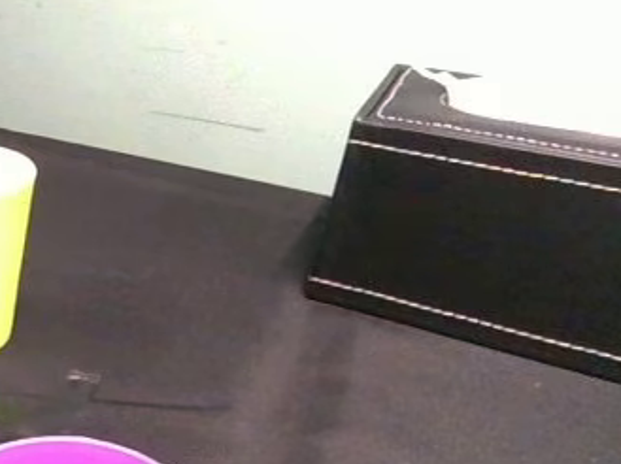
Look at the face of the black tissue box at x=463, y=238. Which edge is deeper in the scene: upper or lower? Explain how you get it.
Normal (right, down, forward): (-0.22, 0.37, -0.90)
Result: the lower edge
